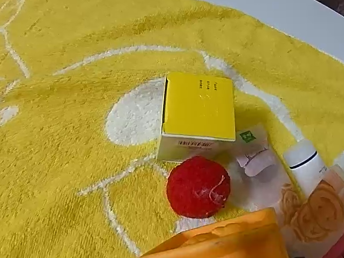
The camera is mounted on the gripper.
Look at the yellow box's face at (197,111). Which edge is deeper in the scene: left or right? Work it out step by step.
Normal (right, down, forward): [0.09, -0.40, -0.91]
Result: Right.
